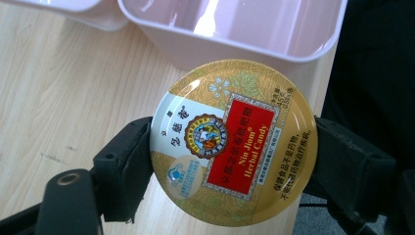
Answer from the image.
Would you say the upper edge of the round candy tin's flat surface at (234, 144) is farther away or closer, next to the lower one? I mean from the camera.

closer

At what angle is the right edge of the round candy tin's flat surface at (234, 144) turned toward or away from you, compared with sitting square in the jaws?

2 degrees toward

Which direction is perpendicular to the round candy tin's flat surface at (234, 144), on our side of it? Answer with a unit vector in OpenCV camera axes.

[-0.04, 0.07, -1.00]

